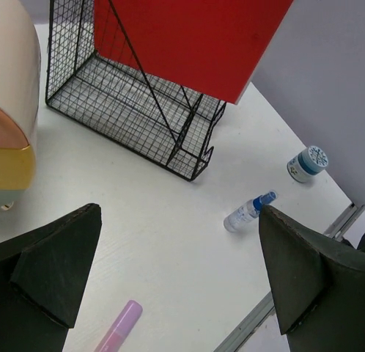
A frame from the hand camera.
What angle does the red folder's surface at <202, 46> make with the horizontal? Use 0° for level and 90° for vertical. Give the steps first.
Normal (right, down, forward): x=-0.23, y=0.75, z=-0.62
Up: x=0.40, y=-0.49, z=-0.78
Result: 89 degrees
